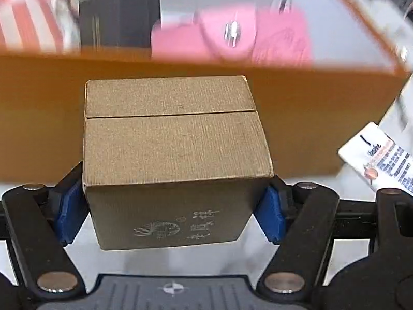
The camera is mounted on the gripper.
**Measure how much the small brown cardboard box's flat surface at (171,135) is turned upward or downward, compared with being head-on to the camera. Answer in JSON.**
{"direction": "up", "degrees": 35}

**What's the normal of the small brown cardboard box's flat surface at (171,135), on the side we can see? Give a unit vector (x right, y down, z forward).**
(0.10, -0.52, -0.85)

